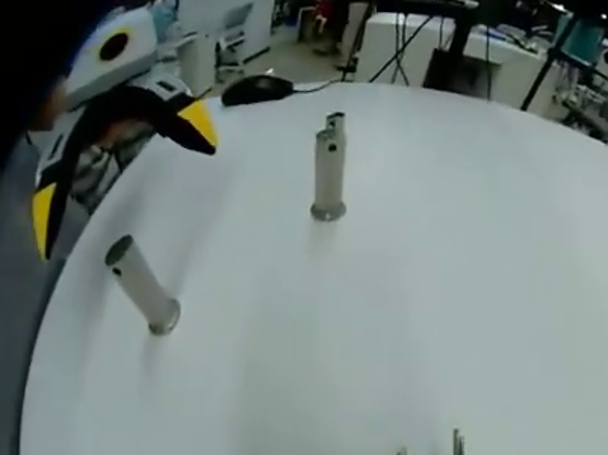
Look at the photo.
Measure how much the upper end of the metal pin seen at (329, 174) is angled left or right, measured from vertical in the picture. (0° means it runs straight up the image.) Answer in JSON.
{"direction": "right", "degrees": 3}
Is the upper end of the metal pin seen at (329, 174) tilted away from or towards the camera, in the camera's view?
towards
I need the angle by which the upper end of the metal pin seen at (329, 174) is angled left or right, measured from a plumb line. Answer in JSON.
{"direction": "none", "degrees": 0}
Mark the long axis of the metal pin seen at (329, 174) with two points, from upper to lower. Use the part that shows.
(332, 128) and (327, 220)
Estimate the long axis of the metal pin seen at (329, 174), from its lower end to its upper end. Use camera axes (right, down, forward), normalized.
[-0.08, -0.75, -0.66]
